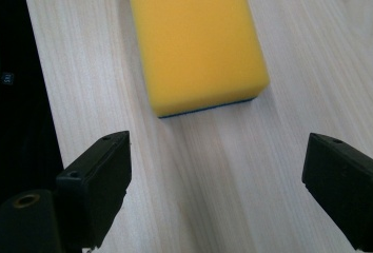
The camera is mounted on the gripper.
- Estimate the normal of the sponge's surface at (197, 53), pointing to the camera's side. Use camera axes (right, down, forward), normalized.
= [-0.02, -0.13, -0.99]
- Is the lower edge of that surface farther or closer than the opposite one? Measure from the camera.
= closer
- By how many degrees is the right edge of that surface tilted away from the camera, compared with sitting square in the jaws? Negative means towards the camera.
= 0
